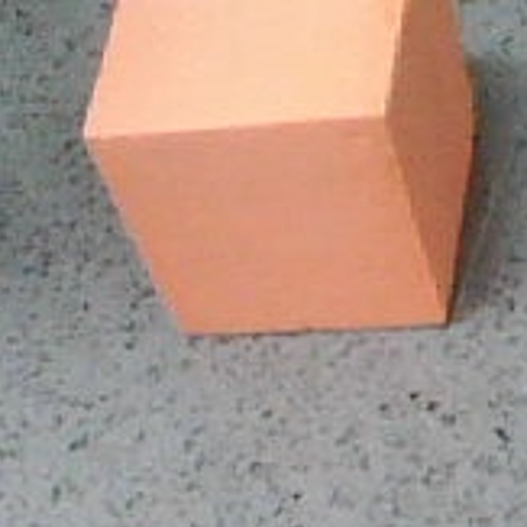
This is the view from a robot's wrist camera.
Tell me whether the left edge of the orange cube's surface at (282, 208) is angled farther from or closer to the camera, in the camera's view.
Farther from the camera.
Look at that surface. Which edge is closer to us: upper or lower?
The upper edge.
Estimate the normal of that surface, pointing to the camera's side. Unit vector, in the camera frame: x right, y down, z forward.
x=-0.16, y=0.74, z=-0.65
